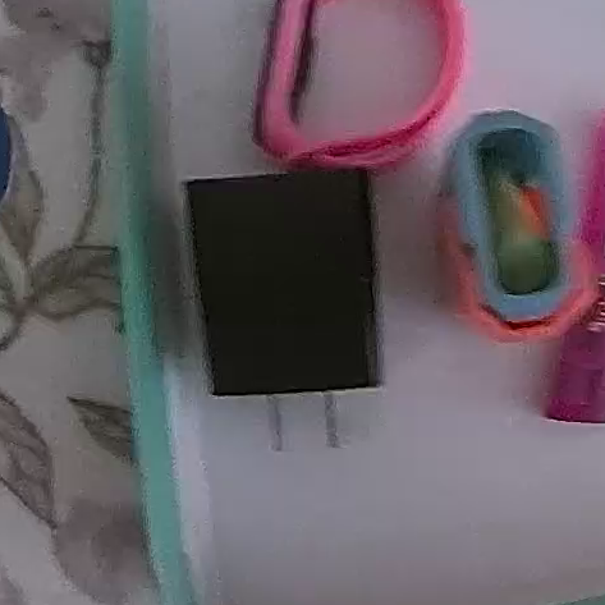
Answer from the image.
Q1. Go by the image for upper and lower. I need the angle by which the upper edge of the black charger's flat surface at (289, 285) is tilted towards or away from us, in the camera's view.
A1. Towards by 3°

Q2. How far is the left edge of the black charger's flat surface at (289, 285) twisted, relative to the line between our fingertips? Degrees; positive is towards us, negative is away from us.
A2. -6

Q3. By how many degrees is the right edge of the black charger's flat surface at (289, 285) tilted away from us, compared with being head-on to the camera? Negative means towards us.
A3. -8

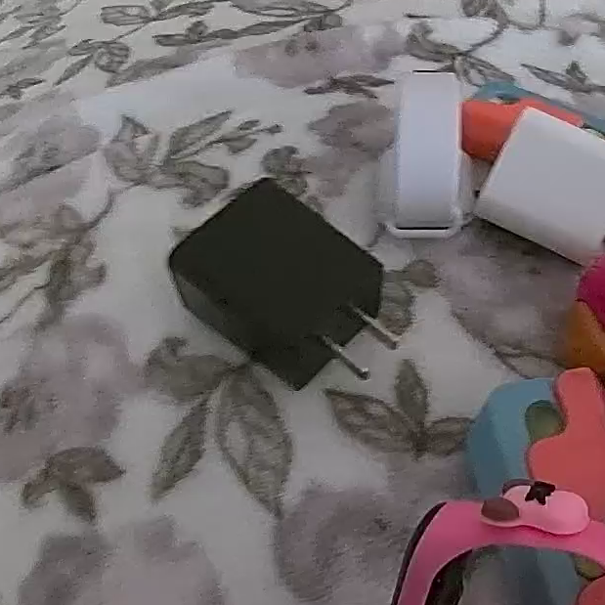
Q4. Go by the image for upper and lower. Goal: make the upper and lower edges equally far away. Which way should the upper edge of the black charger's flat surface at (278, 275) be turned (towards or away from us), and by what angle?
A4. Turn it towards us by 35°

